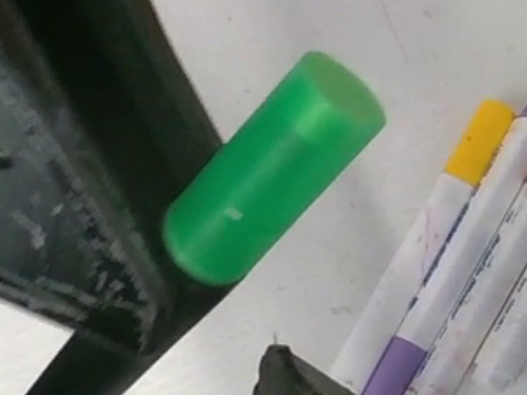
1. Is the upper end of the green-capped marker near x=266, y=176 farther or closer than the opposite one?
Closer.
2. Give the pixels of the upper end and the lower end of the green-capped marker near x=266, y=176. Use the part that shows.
x=356, y=77 and x=182, y=268
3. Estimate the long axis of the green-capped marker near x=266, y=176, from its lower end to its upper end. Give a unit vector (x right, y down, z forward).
x=0.65, y=-0.71, z=-0.26
